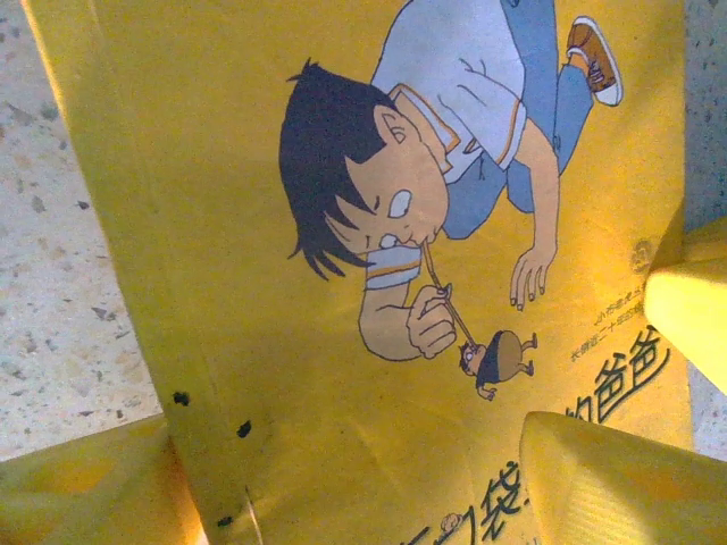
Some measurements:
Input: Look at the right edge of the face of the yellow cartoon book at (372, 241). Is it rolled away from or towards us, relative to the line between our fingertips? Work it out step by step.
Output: Normal (right, down, forward): (0.47, 0.10, -0.88)
Line between the fingertips: (1.00, 0.00, -0.02)
Result: Away from us.
